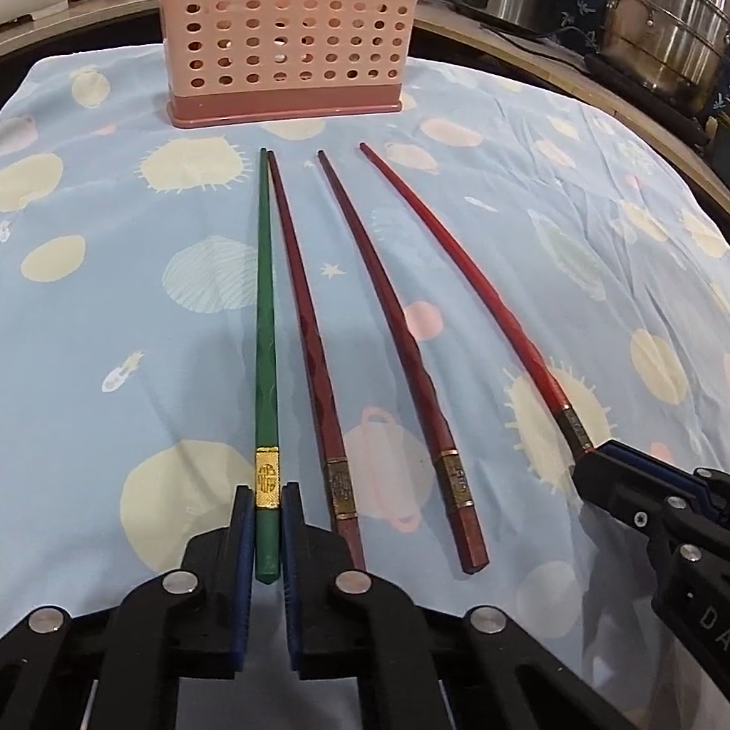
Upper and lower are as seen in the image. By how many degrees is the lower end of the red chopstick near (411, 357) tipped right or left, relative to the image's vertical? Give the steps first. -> Ends: lower (478, 571); upper (319, 151)
Result: right by 21°
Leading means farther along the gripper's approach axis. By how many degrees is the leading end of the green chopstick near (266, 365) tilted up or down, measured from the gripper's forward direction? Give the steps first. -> Ends: upper (263, 148); lower (268, 583)
Axis, lower to upper (right, down, forward): x=-0.14, y=-0.80, z=0.58
Fingers: x=-0.23, y=-0.22, z=0.95
Result: up by 40°
